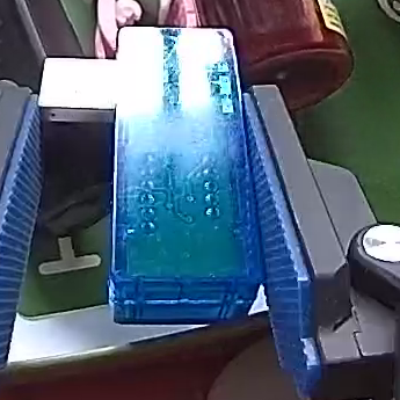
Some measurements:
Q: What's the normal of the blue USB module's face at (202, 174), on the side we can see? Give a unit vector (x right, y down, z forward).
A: [0.11, -0.45, -0.89]
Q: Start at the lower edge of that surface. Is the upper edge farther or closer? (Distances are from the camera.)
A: farther
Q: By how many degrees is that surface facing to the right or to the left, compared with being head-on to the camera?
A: 7 deg right
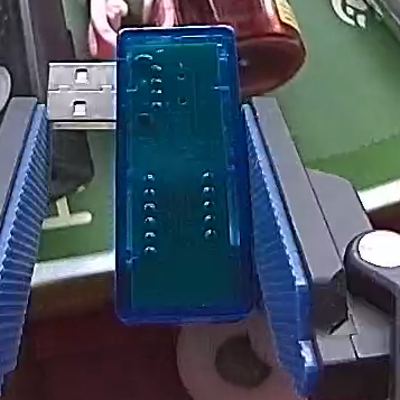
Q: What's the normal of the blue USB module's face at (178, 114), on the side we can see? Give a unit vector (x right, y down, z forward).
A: [0.05, -0.31, -0.95]
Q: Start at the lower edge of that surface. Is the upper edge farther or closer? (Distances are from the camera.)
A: farther
